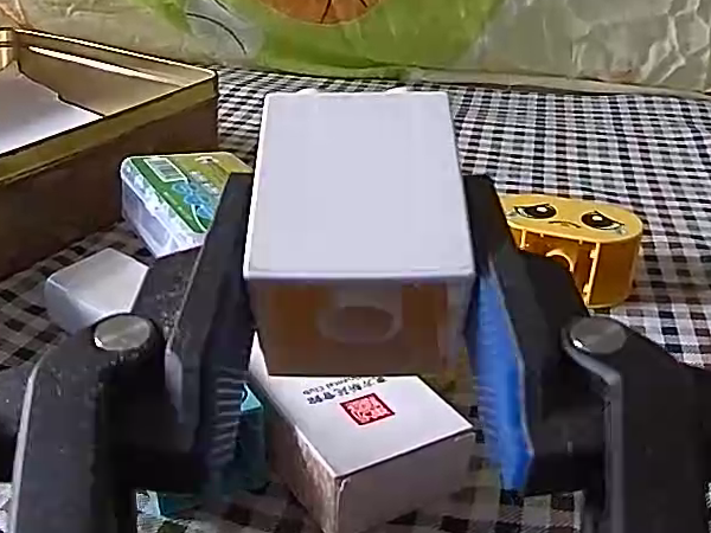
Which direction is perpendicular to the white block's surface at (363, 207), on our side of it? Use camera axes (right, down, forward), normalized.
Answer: x=0.00, y=-0.56, z=-0.83
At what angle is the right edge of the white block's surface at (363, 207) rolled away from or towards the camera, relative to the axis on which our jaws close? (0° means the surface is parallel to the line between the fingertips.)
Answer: Towards by 1 deg.
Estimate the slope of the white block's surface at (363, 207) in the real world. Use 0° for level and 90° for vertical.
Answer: 25 deg.
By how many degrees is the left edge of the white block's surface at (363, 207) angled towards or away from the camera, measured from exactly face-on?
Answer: 0 deg.
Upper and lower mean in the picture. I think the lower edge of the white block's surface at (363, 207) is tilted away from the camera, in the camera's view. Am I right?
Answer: Nope.
